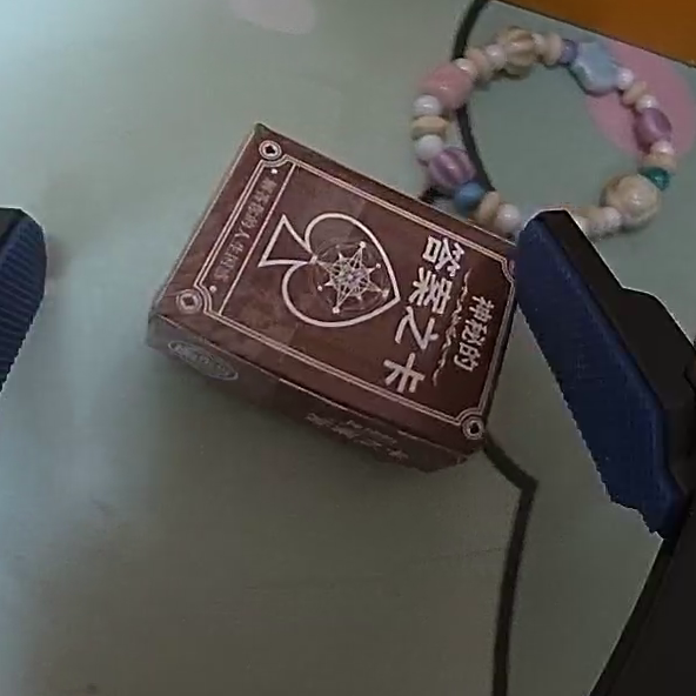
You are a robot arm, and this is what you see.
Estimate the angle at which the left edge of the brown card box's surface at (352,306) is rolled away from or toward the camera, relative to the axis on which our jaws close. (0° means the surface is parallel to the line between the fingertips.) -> 10 degrees toward
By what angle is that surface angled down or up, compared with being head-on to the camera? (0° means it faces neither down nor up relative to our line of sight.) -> 14 degrees up
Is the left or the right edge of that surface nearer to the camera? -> Left
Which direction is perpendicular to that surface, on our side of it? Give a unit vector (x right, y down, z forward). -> x=0.28, y=-0.18, z=-0.94
